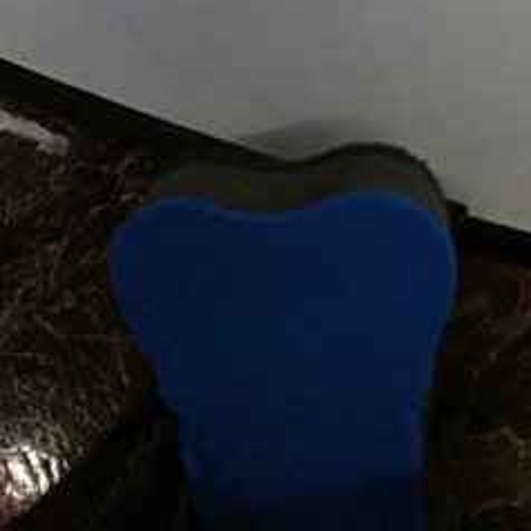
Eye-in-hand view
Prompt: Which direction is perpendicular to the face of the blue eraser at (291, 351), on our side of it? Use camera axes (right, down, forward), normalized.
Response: x=-0.16, y=0.42, z=-0.89

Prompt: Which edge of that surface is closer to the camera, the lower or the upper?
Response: Upper

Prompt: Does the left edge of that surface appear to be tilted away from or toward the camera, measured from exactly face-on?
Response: Away

